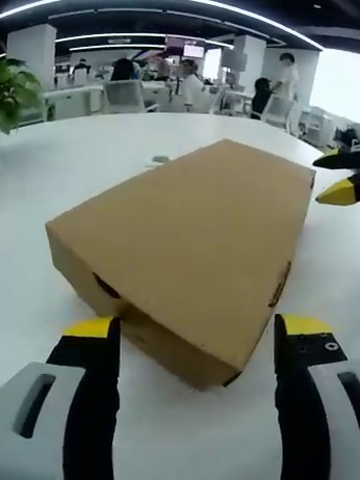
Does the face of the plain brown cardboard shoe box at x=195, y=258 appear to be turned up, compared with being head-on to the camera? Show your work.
Normal (right, down, forward): x=0.10, y=-0.73, z=-0.68
Result: yes
